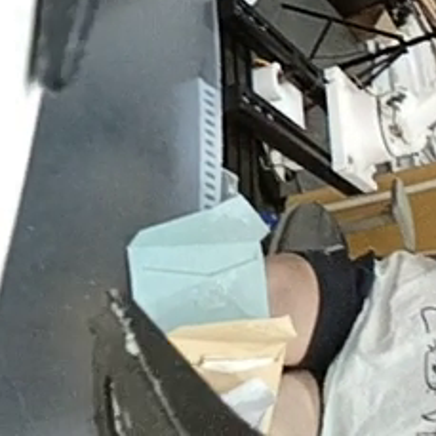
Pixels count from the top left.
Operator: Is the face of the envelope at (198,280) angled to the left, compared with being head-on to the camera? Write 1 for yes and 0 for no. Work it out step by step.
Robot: Normal (right, down, forward): x=0.84, y=-0.16, z=-0.52
Result: 0
